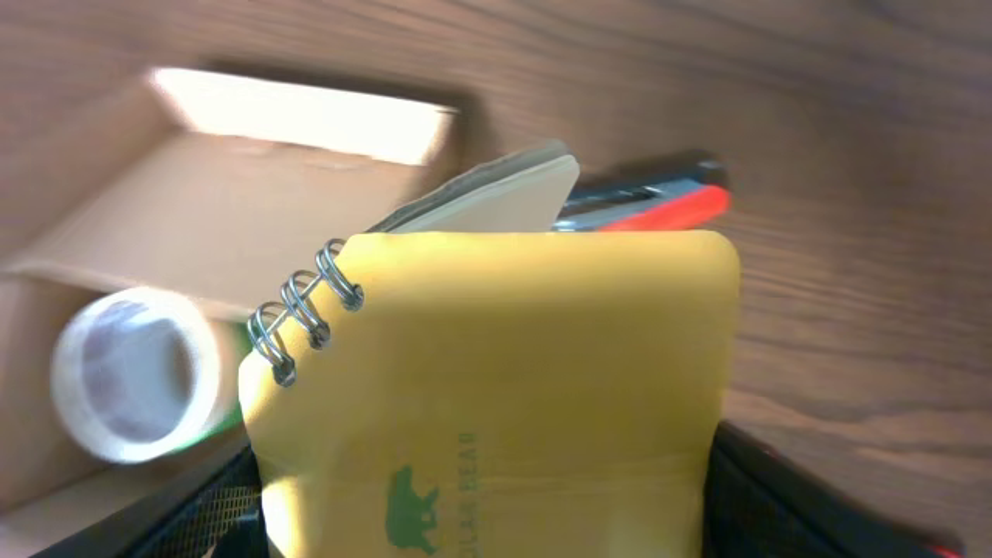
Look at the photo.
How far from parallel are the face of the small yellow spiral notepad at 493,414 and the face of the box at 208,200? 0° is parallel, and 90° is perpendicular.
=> 54°
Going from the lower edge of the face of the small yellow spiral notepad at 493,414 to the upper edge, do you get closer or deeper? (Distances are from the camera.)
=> Closer
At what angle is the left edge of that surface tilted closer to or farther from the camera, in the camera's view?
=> 4° closer
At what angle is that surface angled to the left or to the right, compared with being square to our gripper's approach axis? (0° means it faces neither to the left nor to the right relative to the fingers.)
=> 4° right
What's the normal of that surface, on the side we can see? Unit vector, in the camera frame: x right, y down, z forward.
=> x=0.07, y=0.22, z=-0.97
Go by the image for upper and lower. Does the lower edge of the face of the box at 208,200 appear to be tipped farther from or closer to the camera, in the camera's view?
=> Closer
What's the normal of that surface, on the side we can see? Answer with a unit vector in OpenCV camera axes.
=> x=0.04, y=-0.67, z=-0.75
